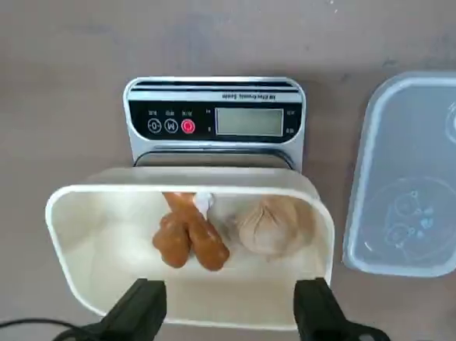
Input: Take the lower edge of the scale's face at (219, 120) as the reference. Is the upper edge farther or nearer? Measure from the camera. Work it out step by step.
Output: Normal (right, down, forward): (-0.16, 0.34, -0.93)
Result: nearer
